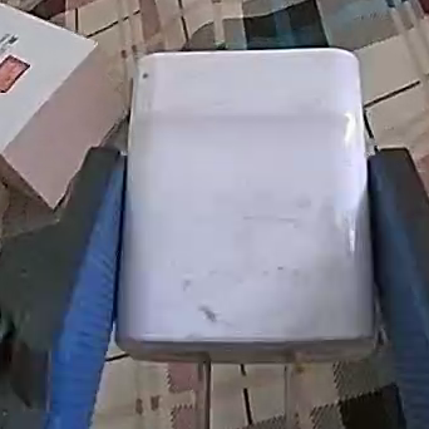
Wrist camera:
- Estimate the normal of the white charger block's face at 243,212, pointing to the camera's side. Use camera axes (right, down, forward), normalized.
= [-0.11, -0.32, -0.94]
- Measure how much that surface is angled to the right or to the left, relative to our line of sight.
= to the left by 4 degrees
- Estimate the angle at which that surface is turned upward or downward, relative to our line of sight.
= upward by 19 degrees
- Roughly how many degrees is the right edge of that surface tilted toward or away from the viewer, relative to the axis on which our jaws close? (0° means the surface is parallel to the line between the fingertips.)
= toward the viewer by 5 degrees
